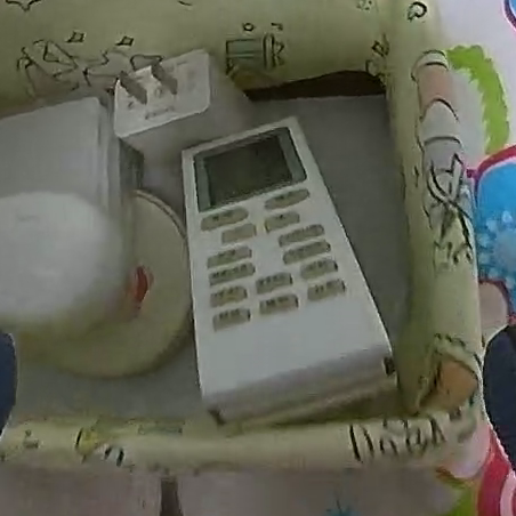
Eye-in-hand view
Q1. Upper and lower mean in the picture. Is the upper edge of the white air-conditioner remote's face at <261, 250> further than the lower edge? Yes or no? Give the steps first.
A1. Normal (right, down, forward): x=-0.27, y=-0.75, z=-0.60
Result: yes

